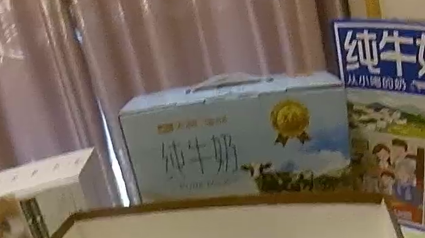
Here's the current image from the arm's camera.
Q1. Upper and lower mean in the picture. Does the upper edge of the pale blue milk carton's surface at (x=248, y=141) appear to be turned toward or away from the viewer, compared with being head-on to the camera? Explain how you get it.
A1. Normal (right, down, forward): x=-0.02, y=0.23, z=-0.97
Result: toward

